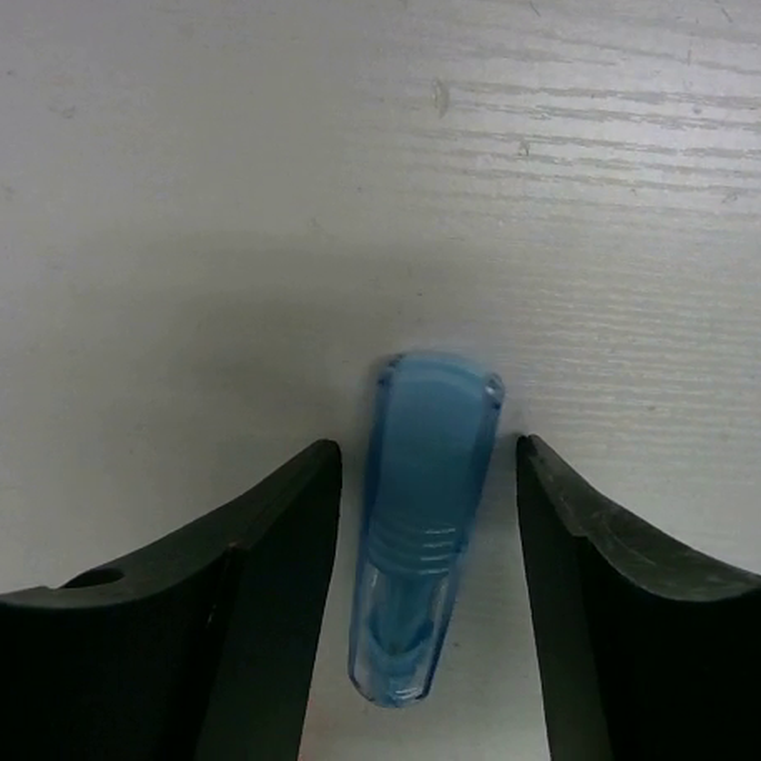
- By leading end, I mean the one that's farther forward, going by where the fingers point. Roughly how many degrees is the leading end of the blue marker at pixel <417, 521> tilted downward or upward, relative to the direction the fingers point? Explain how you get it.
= Ends: upper <448, 355>; lower <384, 706>
Axis, lower to upper (right, down, forward): x=0.16, y=-0.96, z=-0.22
Fingers: x=0.06, y=-0.78, z=0.62
Result: upward by 50°
